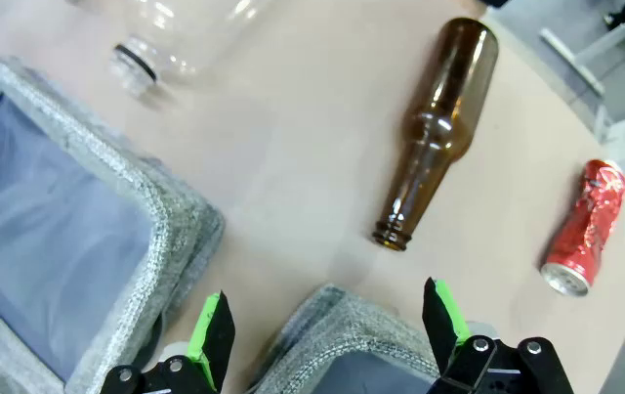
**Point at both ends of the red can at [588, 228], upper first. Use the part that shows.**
[612, 163] and [559, 291]

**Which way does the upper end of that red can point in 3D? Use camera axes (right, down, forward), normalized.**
(0.63, -0.76, 0.17)

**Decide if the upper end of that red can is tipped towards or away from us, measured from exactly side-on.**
Away from us.

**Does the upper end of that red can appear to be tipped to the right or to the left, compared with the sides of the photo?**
To the right.

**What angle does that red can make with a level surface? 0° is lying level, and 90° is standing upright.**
0 degrees.

